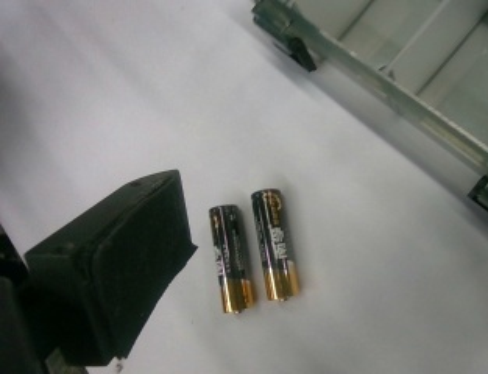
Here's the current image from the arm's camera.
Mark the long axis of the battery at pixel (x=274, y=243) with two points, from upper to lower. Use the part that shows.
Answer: (x=264, y=189) and (x=284, y=299)
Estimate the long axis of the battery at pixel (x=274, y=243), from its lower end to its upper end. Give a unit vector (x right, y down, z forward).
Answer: [-0.16, -0.96, 0.24]
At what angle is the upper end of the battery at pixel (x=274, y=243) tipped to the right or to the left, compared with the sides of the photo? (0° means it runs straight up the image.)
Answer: to the left by 10°
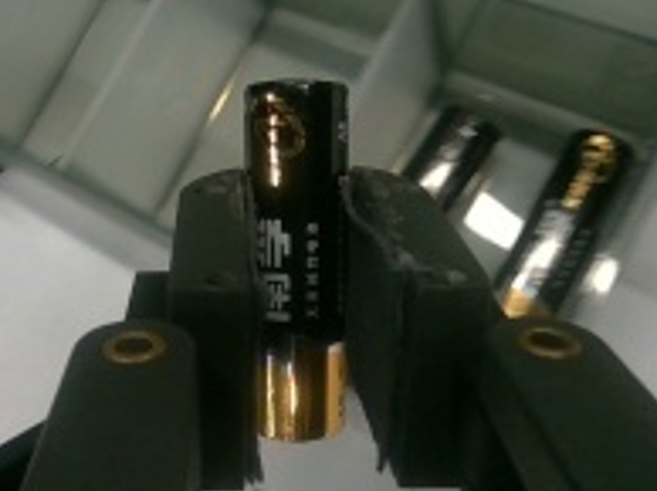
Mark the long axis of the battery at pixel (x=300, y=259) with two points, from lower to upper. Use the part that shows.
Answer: (x=302, y=441) and (x=298, y=79)
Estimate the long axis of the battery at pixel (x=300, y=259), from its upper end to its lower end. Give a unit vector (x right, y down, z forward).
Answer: [0.01, 0.99, 0.11]
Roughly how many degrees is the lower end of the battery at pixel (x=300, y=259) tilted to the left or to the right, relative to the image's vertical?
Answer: to the right by 1°
